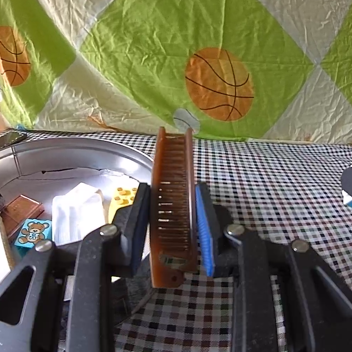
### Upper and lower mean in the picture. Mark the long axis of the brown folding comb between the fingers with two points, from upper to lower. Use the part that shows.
(173, 127) and (171, 288)

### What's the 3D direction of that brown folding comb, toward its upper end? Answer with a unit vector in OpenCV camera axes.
(0.00, -0.89, 0.45)

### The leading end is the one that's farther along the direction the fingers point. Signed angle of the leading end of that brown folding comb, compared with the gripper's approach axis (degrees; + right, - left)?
1

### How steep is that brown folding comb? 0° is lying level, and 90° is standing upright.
31°

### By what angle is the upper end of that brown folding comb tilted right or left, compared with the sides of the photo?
1° right

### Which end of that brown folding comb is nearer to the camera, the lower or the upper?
lower

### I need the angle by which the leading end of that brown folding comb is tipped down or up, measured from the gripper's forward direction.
37° up

